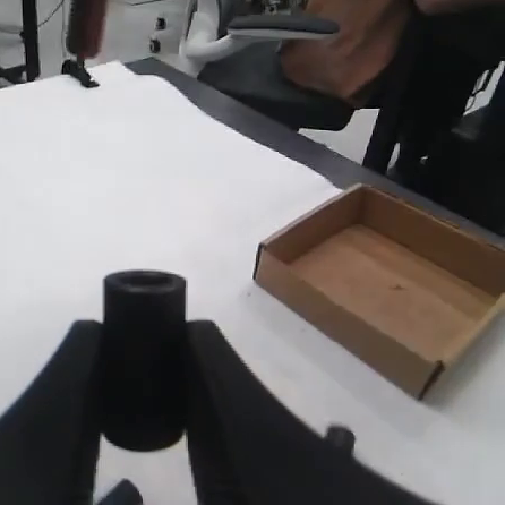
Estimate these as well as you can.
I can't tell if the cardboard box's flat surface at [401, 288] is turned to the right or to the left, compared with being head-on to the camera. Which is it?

Right.

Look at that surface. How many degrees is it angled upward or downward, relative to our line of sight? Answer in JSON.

{"direction": "up", "degrees": 50}

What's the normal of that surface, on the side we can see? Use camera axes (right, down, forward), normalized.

[0.17, -0.76, -0.62]

